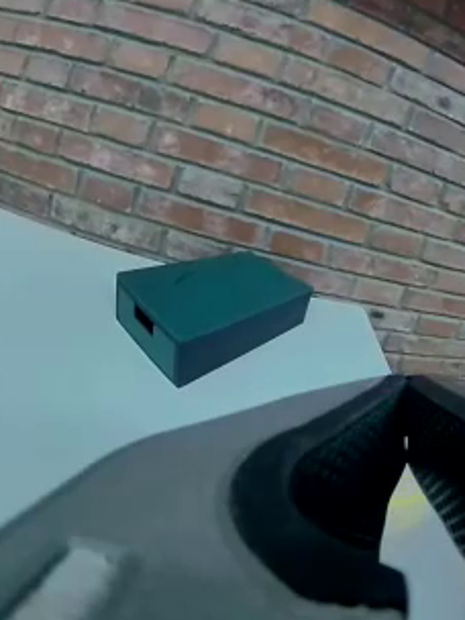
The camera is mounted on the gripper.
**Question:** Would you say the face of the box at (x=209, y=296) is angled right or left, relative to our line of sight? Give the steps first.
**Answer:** Normal (right, down, forward): (0.15, -0.82, -0.55)
Result: Right

